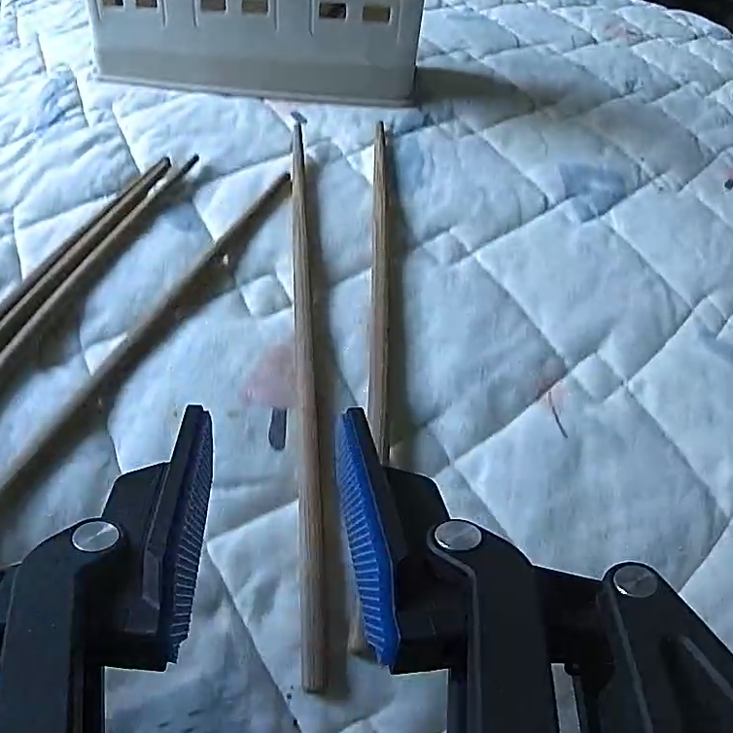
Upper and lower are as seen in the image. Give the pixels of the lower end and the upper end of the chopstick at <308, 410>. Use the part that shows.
<314, 693> and <295, 124>

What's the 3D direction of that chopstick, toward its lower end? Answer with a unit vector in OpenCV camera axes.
x=0.09, y=0.82, z=-0.56

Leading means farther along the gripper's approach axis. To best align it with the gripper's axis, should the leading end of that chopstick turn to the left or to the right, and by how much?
turn it 1 degree left

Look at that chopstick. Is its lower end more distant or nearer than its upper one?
nearer

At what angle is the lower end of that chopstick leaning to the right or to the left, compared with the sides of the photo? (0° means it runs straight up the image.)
2 degrees right

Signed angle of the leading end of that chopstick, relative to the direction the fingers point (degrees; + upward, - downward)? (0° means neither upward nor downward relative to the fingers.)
32

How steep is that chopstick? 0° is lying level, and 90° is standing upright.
1 degree

